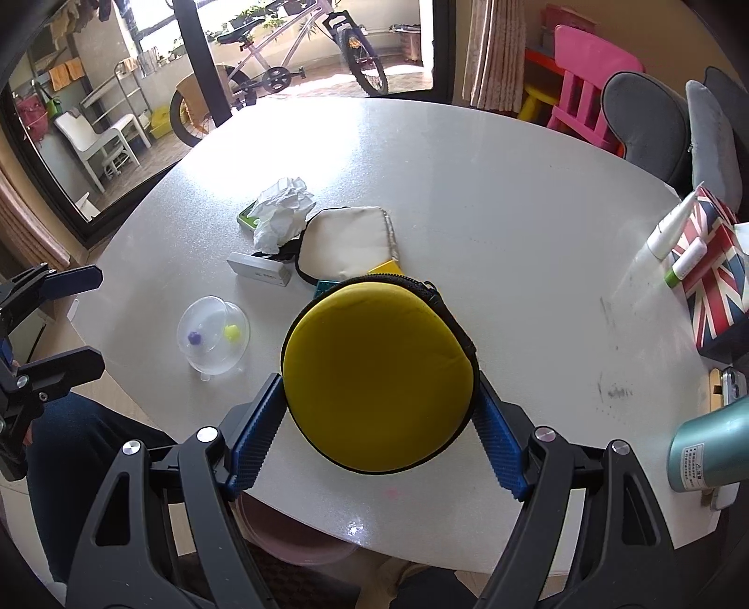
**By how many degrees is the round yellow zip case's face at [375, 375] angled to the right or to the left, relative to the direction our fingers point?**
Left by 12 deg.

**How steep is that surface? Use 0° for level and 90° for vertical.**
26 deg.

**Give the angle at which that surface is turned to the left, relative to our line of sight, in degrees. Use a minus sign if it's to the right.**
12

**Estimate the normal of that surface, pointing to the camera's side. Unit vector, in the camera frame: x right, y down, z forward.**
[-0.20, -0.06, -0.98]

